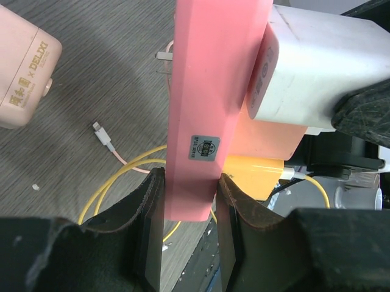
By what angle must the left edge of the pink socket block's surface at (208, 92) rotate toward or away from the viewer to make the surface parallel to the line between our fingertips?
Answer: 0°
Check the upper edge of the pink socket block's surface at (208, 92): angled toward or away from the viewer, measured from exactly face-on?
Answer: toward
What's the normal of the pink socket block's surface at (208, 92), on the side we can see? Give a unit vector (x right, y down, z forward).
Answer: x=0.02, y=0.65, z=-0.76
